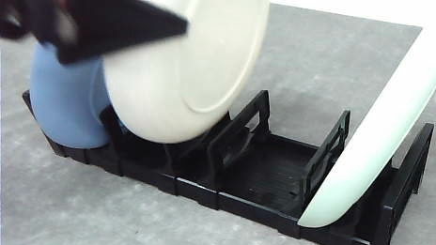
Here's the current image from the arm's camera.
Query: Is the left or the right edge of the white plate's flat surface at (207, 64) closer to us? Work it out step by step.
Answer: Normal (right, down, forward): [0.64, 0.36, -0.68]
Result: left
